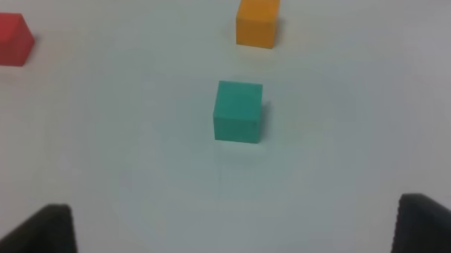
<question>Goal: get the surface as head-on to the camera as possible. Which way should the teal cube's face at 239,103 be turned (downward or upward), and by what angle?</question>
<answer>turn it down by 37°</answer>
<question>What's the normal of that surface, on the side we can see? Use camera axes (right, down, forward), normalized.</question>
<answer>(0.00, -0.55, -0.83)</answer>
